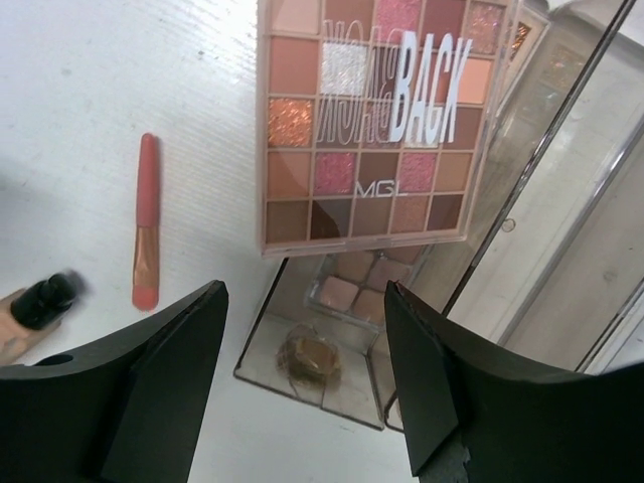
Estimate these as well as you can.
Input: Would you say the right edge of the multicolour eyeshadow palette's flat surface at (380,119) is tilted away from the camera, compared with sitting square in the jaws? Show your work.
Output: Normal (right, down, forward): [0.29, 0.39, -0.88]
Line between the fingertips: [1.00, 0.01, 0.00]
Result: Yes.
